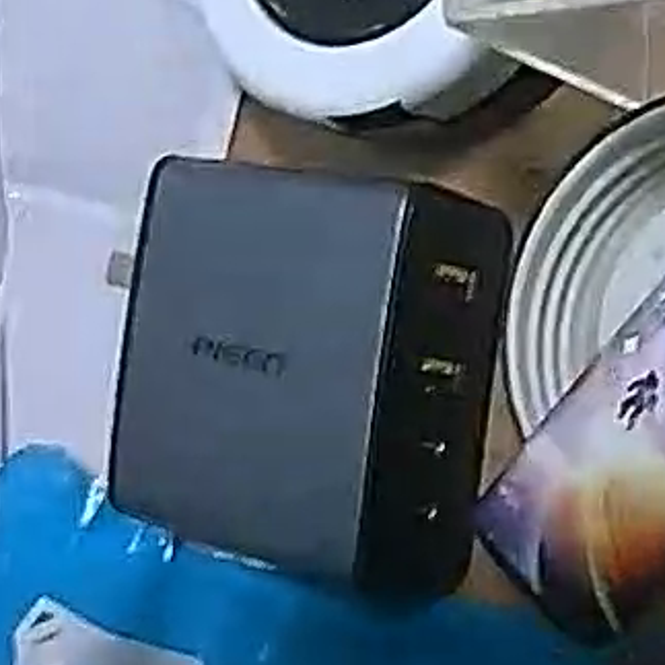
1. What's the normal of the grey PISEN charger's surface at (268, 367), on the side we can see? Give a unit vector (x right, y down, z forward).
[-0.61, -0.09, -0.79]
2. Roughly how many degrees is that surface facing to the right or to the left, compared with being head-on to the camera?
left by 40°
